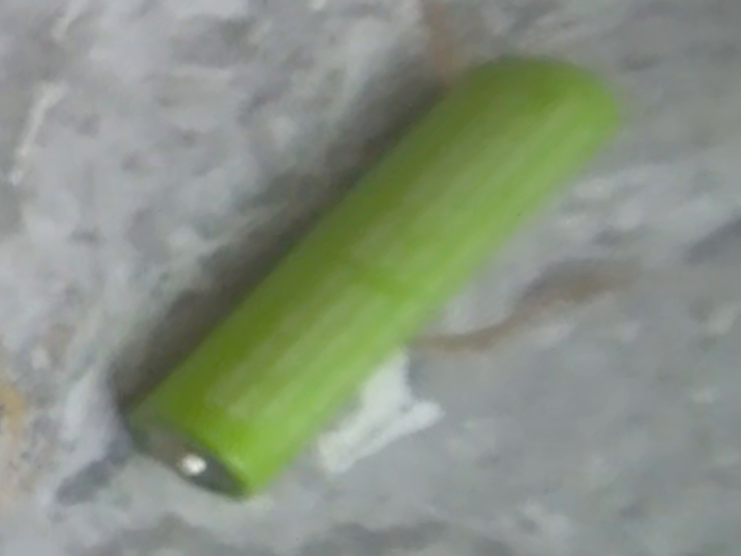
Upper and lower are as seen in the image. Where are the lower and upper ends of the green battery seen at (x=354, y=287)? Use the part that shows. (x=185, y=477) and (x=558, y=61)
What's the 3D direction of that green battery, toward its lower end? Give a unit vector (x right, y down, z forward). (-0.48, 0.74, -0.48)
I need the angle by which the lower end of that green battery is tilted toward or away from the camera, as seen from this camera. toward the camera by 29 deg
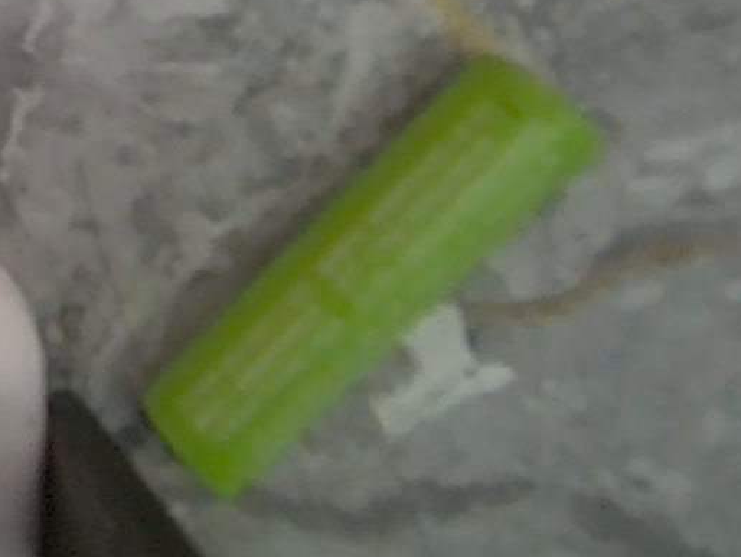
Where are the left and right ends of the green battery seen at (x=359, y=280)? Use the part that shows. (x=177, y=456) and (x=555, y=91)
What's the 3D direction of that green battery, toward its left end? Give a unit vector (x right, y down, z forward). (-0.70, 0.71, 0.05)
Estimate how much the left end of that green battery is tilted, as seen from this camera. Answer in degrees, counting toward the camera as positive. -3
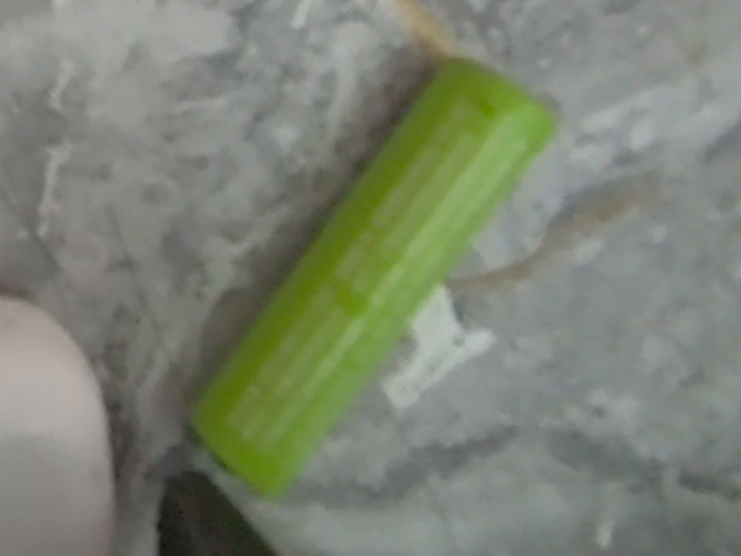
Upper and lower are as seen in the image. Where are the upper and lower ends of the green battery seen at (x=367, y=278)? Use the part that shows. (x=513, y=82) and (x=226, y=467)
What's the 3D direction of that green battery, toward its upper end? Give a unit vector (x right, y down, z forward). (0.60, -0.80, -0.03)
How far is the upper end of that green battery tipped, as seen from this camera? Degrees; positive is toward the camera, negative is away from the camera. 2
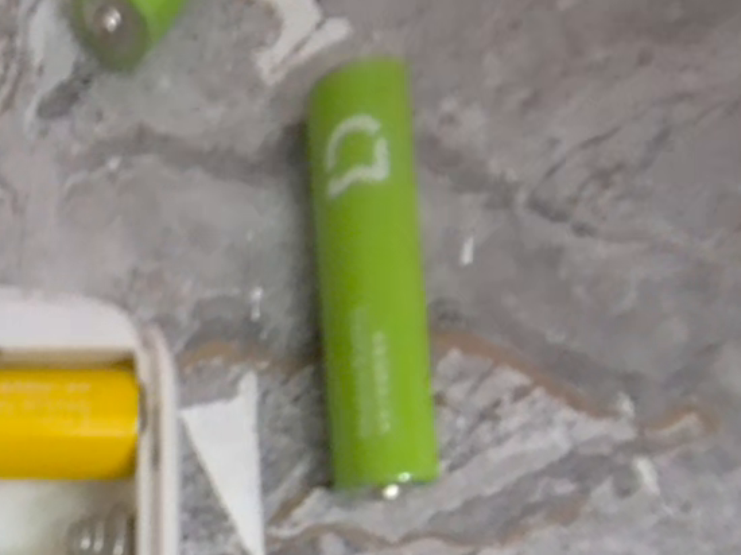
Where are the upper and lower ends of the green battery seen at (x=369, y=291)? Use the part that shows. (x=358, y=60) and (x=379, y=496)
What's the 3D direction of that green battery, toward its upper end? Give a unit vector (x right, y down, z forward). (-0.13, -0.95, 0.28)
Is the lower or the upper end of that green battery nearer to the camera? the lower end
